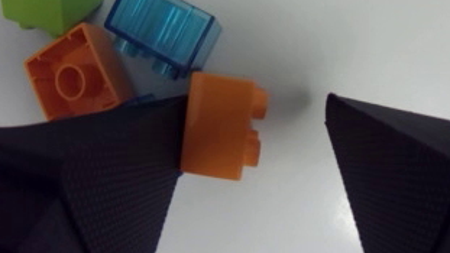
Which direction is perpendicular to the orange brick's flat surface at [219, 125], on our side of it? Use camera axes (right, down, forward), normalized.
(-0.07, 0.21, -0.97)

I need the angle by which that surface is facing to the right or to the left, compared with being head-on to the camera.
5° left.

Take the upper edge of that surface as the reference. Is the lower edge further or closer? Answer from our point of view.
Further.

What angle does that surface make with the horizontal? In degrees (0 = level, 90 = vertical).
2°.

